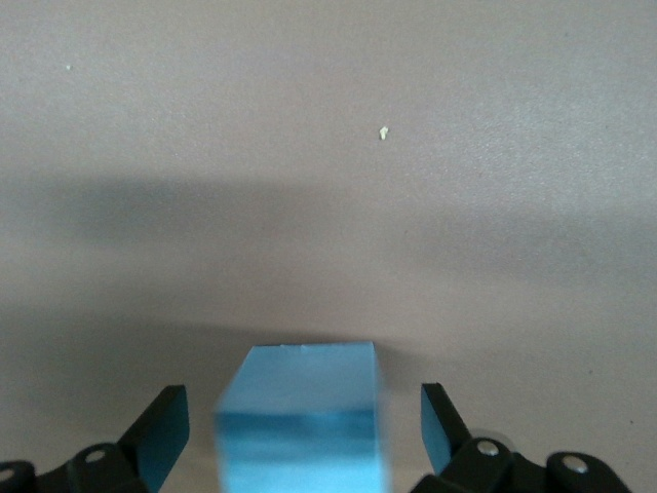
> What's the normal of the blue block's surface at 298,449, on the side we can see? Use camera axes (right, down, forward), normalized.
(-0.08, 0.07, -0.99)
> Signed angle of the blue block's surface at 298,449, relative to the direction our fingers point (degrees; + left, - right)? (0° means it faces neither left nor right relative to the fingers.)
5
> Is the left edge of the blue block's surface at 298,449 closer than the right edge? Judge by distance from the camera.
no
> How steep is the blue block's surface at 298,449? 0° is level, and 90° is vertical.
7 degrees
